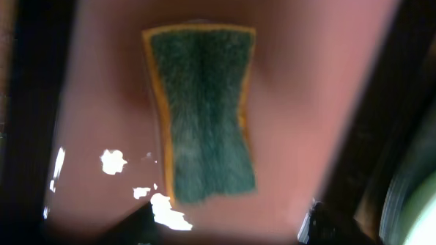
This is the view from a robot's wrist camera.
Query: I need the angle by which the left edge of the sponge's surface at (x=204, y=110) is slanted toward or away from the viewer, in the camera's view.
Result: 3° toward
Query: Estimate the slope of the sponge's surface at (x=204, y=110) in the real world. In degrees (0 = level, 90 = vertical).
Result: 5°
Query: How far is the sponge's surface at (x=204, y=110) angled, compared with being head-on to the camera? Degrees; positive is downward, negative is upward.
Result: 15
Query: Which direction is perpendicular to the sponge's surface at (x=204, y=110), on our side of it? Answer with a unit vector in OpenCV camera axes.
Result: x=0.10, y=0.31, z=-0.95
